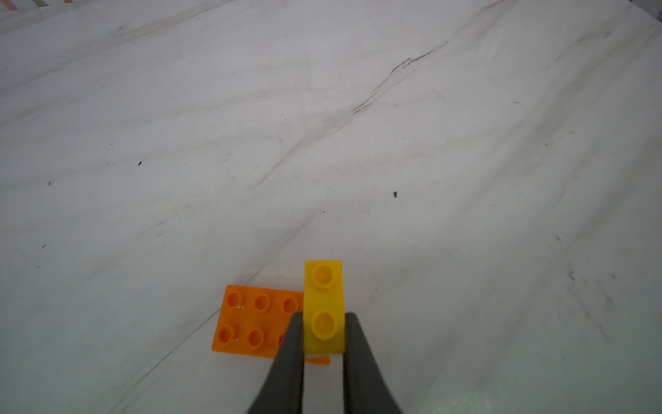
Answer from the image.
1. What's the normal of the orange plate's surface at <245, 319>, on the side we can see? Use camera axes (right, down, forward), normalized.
x=-0.01, y=-0.41, z=-0.91
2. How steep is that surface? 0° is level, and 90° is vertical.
2°.
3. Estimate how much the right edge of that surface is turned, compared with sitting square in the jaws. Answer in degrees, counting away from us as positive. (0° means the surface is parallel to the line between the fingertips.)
-2
